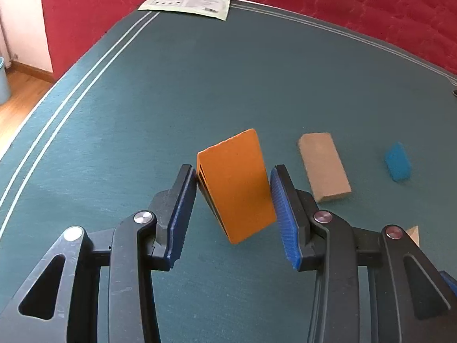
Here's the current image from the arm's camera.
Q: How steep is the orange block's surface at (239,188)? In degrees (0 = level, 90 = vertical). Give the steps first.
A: Normal (right, down, forward): x=0.34, y=0.37, z=-0.87
Up: x=0.13, y=-0.49, z=-0.86
Result: 52°
